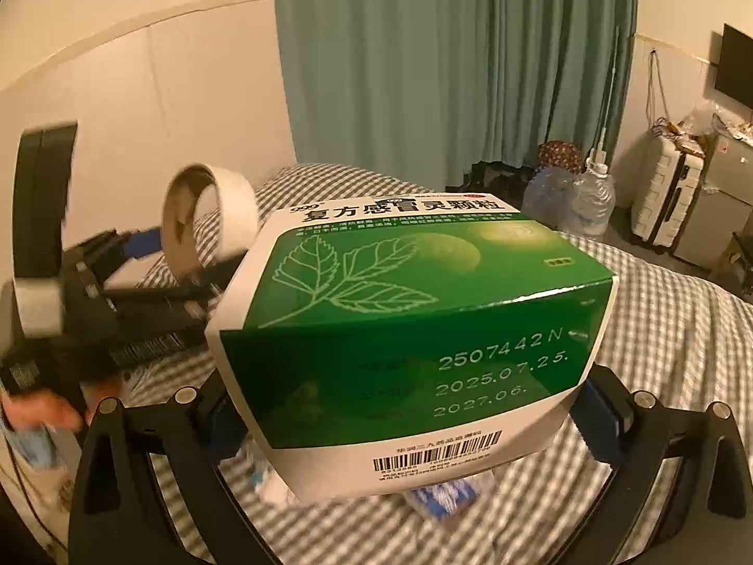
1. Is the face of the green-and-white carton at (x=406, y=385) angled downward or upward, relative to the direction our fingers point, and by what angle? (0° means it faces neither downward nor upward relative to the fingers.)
Down by 6°.
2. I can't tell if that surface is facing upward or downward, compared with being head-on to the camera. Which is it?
Down.
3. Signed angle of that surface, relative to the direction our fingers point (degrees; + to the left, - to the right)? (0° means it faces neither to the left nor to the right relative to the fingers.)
-13
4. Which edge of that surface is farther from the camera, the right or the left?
Right.
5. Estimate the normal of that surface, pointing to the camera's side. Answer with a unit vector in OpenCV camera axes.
x=0.11, y=0.47, z=-0.88
